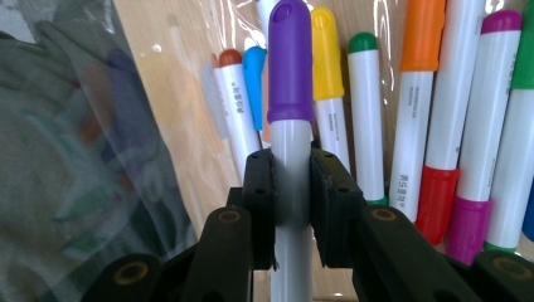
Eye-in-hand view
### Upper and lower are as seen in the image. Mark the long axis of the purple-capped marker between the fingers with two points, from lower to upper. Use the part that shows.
column 295, row 300 and column 290, row 0

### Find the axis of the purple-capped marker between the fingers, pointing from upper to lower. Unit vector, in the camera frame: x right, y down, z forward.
x=0.01, y=1.00, z=-0.08

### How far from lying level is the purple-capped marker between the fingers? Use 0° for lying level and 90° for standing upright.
18 degrees

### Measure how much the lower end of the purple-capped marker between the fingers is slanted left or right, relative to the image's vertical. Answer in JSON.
{"direction": "right", "degrees": 1}

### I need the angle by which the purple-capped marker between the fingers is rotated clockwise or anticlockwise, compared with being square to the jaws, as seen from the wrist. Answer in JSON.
{"direction": "anticlockwise", "degrees": 1}

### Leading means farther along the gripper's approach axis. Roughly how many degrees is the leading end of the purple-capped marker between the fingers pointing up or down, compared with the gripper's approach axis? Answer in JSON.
{"direction": "up", "degrees": 68}

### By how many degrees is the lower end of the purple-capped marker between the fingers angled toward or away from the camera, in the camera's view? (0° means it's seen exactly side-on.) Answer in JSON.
{"direction": "toward", "degrees": 6}

